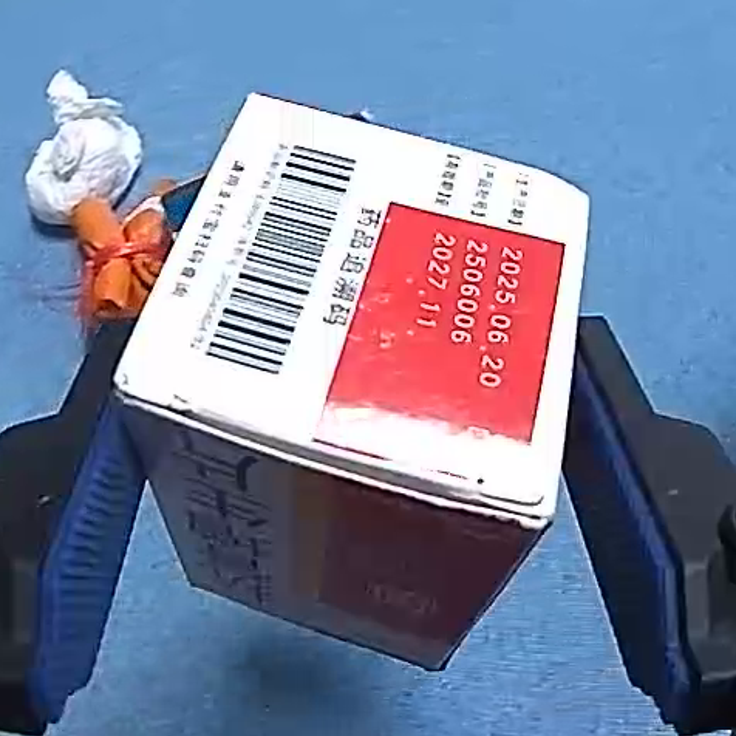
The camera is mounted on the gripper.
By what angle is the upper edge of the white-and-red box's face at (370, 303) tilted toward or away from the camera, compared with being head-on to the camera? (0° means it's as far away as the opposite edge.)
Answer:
28 degrees away from the camera
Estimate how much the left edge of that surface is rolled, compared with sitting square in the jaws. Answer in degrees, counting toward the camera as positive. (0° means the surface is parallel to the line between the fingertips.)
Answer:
3
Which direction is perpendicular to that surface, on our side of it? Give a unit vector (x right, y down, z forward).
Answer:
x=0.08, y=-0.40, z=-0.91
